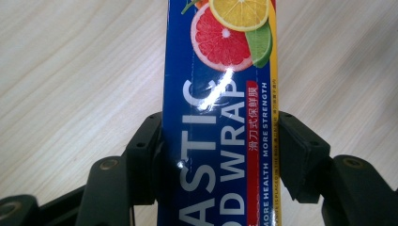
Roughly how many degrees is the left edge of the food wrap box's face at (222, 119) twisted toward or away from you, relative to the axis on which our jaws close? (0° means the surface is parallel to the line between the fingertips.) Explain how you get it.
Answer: Normal (right, down, forward): (0.02, -0.17, -0.99)
Line between the fingertips: (1.00, 0.00, 0.00)
Result: 1 deg toward
